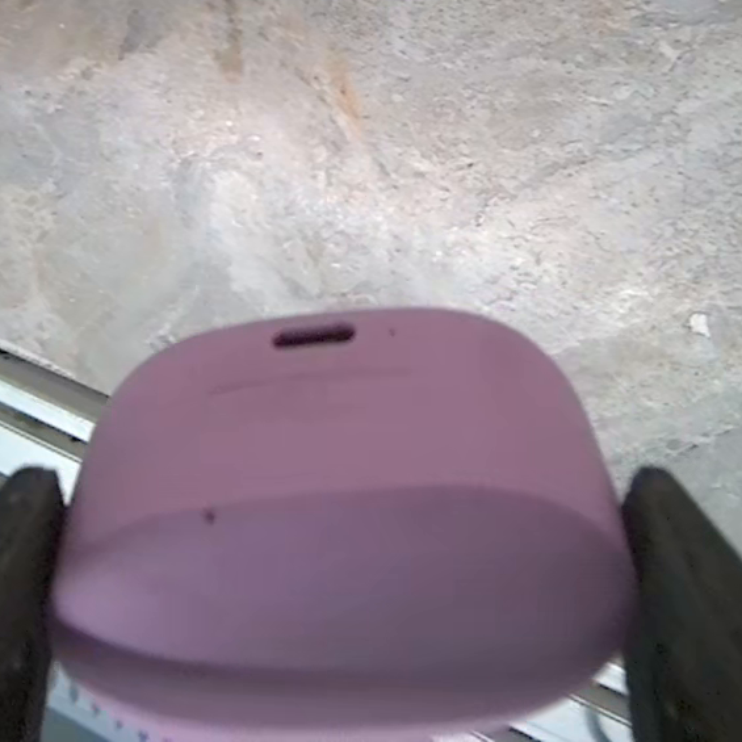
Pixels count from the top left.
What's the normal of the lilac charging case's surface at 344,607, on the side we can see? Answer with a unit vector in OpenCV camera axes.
(0.03, 0.56, -0.83)
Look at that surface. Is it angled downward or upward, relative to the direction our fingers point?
Up
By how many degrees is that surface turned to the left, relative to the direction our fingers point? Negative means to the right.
0
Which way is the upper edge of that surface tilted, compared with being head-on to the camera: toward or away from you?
Toward
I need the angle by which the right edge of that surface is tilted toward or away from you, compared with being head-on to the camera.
0°
